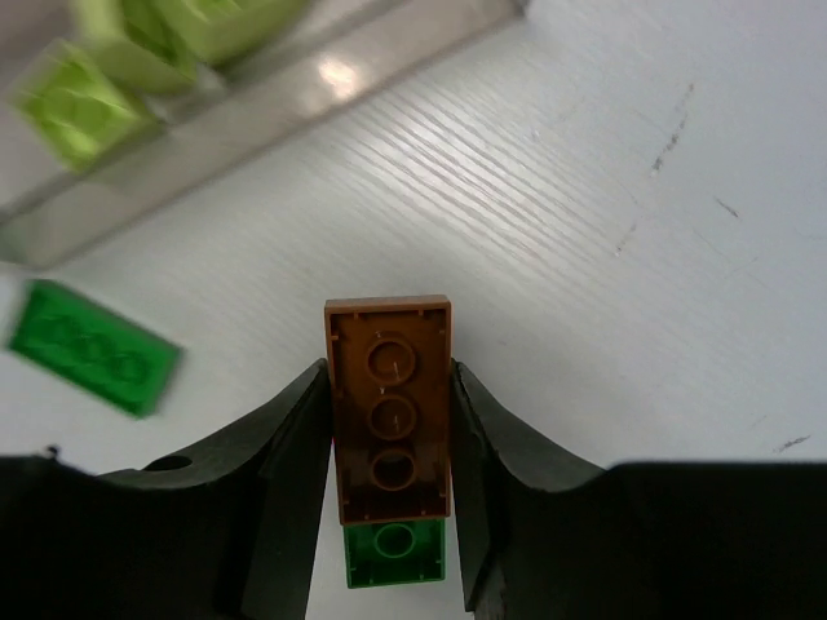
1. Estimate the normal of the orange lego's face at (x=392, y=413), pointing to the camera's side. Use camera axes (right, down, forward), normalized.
(0.07, 0.25, -0.97)
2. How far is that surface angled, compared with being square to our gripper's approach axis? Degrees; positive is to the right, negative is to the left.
5
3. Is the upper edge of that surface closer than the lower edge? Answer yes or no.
yes
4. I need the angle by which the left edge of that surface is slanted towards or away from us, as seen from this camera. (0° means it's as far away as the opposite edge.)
towards by 2 degrees
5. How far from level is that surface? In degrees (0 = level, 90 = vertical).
10 degrees
